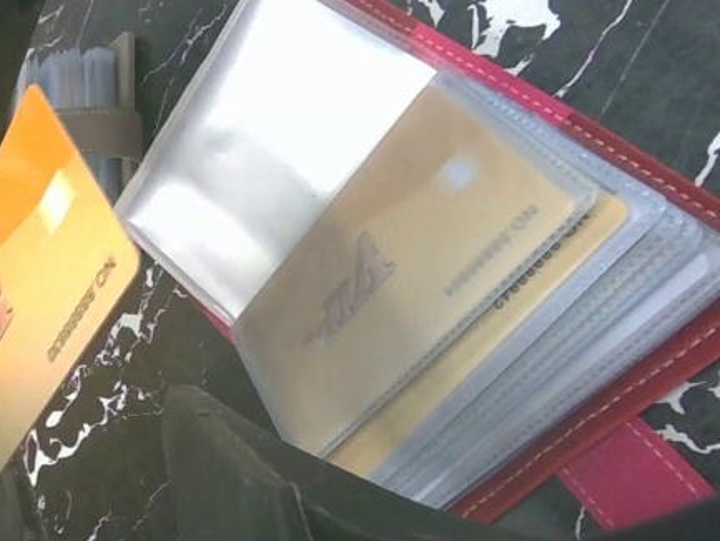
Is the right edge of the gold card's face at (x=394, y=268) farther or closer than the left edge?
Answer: Closer
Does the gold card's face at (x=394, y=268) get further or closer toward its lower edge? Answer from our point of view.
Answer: Closer
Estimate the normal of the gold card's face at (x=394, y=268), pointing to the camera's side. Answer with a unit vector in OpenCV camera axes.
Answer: (-0.65, -0.23, -0.72)
